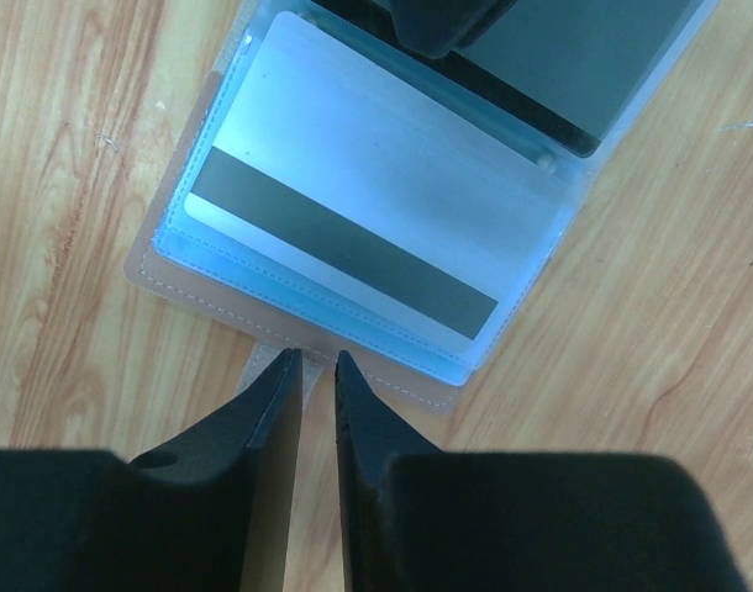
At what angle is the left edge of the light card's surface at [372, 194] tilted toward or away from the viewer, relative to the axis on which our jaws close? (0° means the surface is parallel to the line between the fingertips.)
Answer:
3 deg toward.
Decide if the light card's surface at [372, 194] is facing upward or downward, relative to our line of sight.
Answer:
Down.
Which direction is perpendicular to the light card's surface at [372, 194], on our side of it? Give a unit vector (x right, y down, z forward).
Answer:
x=0.11, y=0.33, z=-0.94
